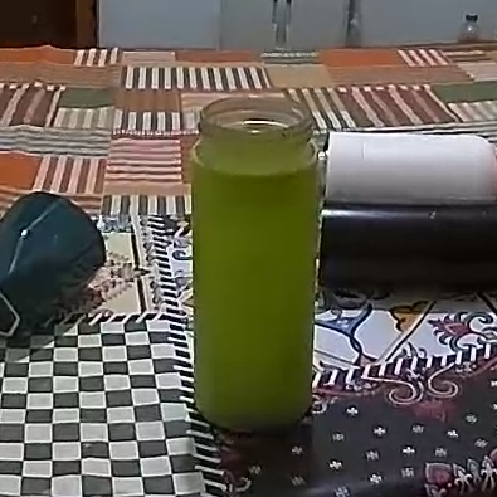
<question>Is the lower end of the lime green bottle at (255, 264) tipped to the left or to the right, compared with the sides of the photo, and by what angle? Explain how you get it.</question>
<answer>Ends: lower (253, 429); upper (256, 97)
Result: left by 1 degree</answer>
